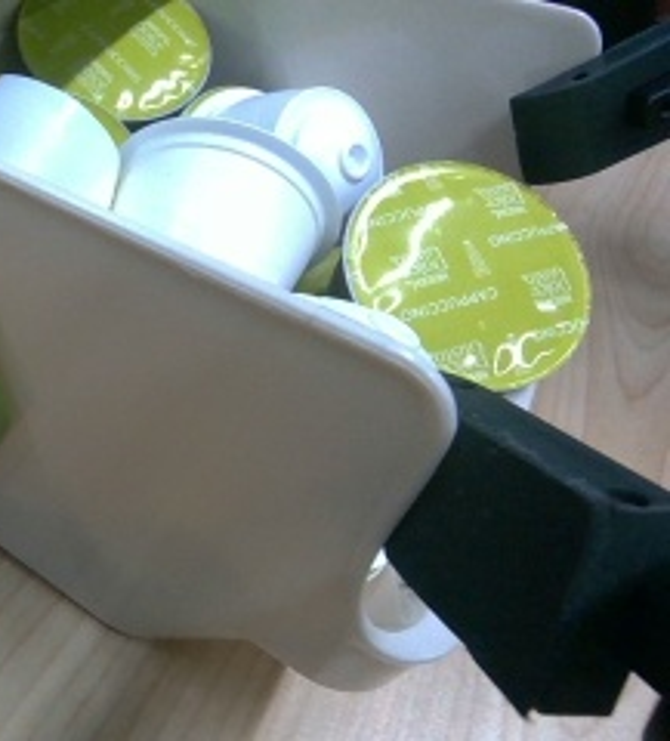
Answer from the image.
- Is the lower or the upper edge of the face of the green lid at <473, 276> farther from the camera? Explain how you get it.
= Normal (right, down, forward): (0.33, -0.25, -0.91)
Result: the upper edge
